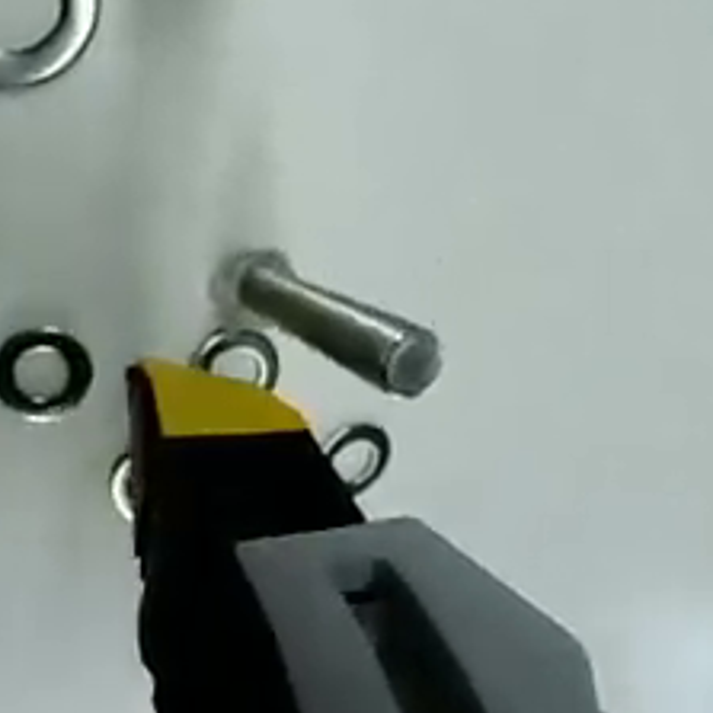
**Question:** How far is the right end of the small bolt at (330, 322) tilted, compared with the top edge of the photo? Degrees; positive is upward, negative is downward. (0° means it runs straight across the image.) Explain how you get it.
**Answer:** Ends: right (436, 378); left (223, 264)
Result: -28

